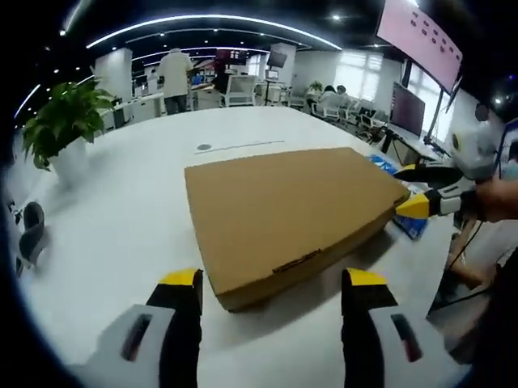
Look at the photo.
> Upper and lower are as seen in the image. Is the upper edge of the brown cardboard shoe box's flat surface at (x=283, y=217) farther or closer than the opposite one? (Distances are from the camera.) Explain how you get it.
Normal (right, down, forward): x=0.10, y=-0.75, z=-0.66
Result: Farther
